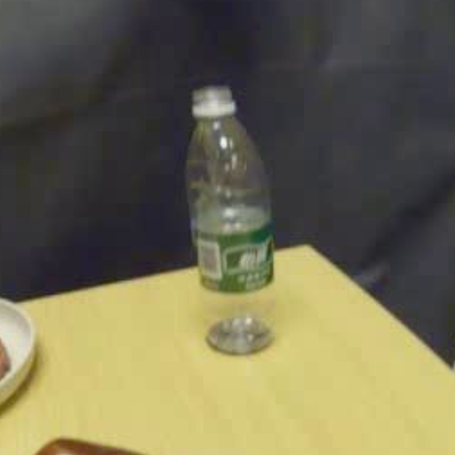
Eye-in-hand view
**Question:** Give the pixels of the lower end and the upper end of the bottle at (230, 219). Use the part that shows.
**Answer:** (239, 353) and (209, 86)

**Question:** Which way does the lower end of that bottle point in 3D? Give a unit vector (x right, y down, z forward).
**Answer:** x=0.08, y=0.97, z=0.24

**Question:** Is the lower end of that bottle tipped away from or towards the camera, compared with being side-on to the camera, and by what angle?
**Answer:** 14 deg away

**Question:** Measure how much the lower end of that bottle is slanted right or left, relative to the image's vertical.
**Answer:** 6 deg right

